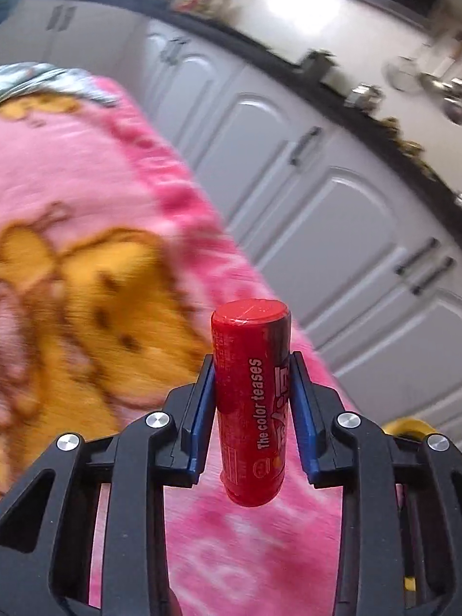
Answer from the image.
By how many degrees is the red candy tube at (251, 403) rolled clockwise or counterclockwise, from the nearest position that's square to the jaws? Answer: counterclockwise by 1°
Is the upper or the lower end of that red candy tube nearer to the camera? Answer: upper
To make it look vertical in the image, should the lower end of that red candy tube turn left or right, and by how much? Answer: turn it left by 1°
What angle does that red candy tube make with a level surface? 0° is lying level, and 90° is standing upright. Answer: 43°
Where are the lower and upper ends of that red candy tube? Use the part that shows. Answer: (252, 506) and (250, 299)
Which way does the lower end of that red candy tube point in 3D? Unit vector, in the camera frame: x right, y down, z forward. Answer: [0.02, 0.97, 0.24]
